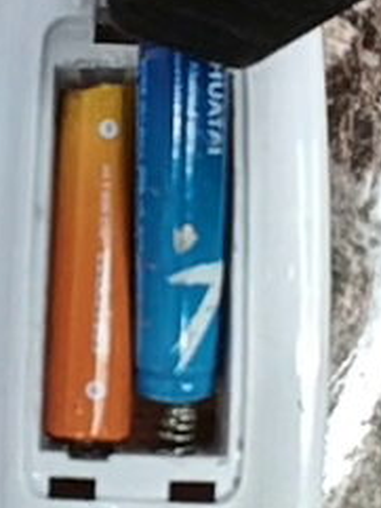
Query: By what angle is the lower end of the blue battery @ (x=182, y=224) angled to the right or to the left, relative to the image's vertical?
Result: 1 deg left
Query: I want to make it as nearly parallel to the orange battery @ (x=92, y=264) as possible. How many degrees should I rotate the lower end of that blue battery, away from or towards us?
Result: Turn it 6 deg towards us
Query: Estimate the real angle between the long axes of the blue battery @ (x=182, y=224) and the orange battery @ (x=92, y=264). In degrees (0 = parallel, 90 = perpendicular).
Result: 6 deg
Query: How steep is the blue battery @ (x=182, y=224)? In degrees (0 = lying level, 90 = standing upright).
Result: 6 deg
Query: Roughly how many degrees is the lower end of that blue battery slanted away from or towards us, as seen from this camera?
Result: 5 deg towards
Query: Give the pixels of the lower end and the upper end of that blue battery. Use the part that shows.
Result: (x=179, y=403) and (x=182, y=44)
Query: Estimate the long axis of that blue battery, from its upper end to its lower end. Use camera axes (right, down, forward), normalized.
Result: x=-0.01, y=1.00, z=-0.04
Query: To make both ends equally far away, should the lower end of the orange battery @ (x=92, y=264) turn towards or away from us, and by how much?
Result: Turn it 7 deg away from us
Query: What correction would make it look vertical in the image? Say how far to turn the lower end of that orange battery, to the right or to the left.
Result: Turn it 1 deg right
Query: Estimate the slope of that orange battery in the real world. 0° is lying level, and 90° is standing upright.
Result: 0 deg
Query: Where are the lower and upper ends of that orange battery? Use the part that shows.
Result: (x=88, y=444) and (x=96, y=84)
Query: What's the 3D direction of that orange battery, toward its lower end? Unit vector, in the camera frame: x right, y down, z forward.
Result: x=0.00, y=0.99, z=-0.14
